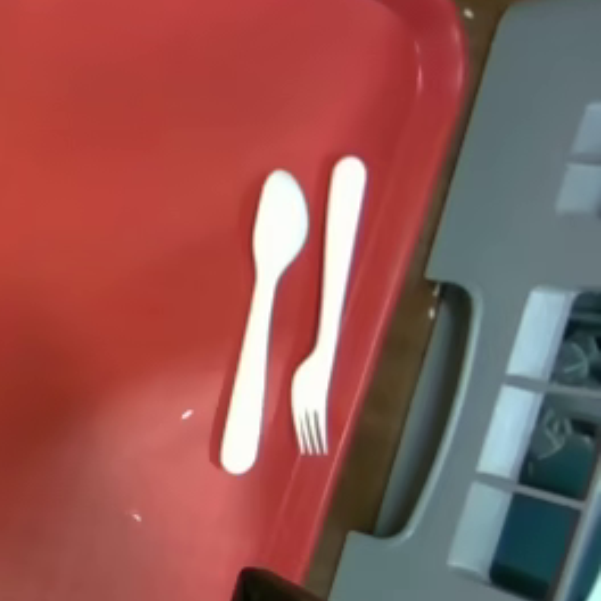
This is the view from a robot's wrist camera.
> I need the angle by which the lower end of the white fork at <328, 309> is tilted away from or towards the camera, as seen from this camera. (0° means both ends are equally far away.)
1 deg towards
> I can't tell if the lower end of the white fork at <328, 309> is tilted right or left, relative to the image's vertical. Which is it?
left
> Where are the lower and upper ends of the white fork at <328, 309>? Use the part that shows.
<302, 453> and <355, 158>
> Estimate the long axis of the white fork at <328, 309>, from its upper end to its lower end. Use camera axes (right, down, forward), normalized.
x=-0.14, y=0.99, z=-0.02
